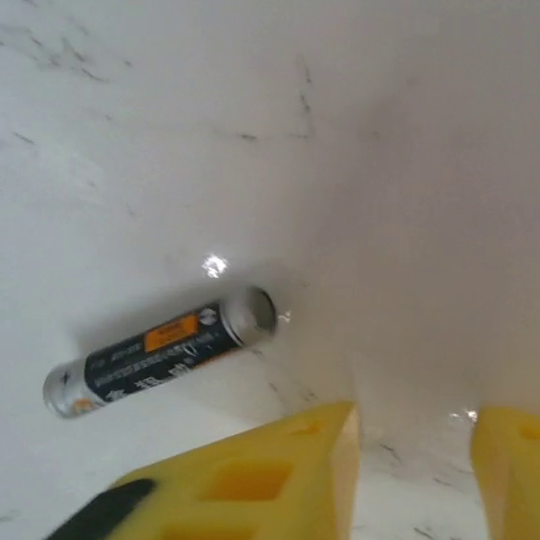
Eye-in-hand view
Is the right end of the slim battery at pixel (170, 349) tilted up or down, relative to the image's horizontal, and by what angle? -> 24 degrees up.
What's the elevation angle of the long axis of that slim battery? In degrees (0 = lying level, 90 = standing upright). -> 5 degrees.
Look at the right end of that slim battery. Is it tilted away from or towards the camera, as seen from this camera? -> Towards.
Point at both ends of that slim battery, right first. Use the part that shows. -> (273, 303) and (46, 404)
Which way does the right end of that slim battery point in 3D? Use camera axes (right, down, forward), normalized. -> x=0.83, y=-0.38, z=-0.41
